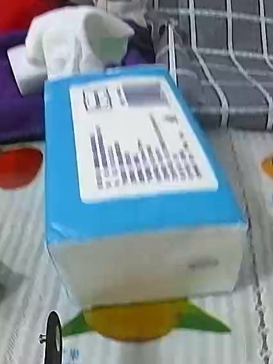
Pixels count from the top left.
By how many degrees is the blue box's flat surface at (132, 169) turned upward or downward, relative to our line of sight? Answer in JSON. {"direction": "up", "degrees": 50}
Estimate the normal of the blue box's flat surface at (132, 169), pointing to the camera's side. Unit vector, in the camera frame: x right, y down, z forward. x=-0.04, y=-0.75, z=-0.66
